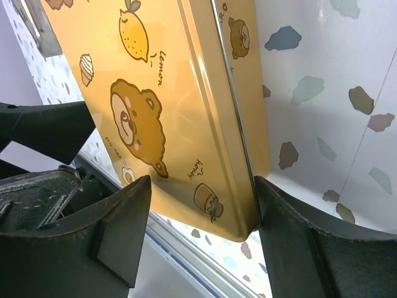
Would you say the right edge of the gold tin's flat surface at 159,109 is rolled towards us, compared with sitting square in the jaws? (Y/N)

Y

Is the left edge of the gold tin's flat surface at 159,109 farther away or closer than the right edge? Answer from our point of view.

Farther away

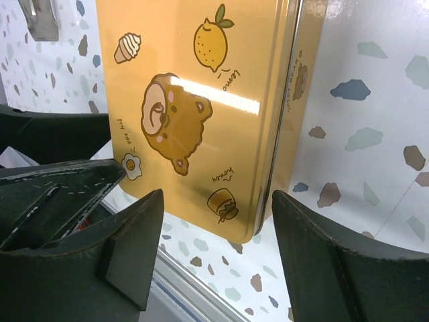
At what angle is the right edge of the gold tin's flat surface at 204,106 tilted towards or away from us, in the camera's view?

36 deg towards

